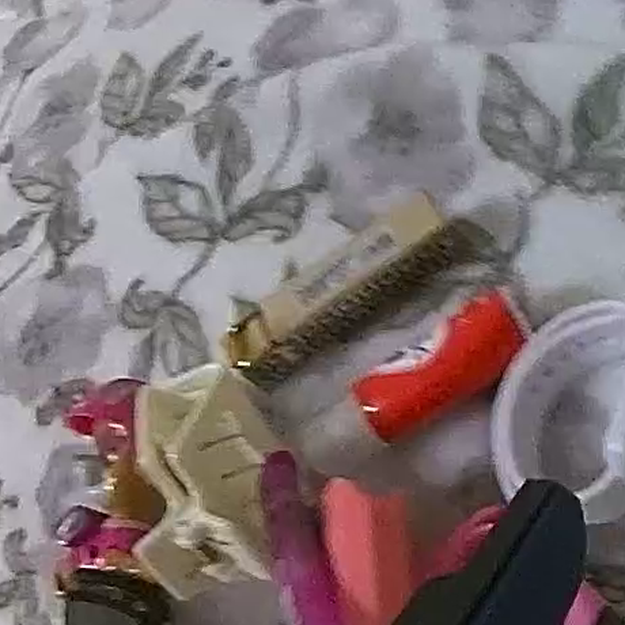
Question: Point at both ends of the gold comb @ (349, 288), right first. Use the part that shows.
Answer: (476, 207) and (226, 373)

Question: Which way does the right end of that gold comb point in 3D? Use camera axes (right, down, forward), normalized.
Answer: (0.84, -0.52, -0.17)

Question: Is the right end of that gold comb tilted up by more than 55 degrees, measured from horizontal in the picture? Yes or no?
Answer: No.

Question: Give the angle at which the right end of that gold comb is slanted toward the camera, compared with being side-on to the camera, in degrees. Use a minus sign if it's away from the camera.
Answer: 7

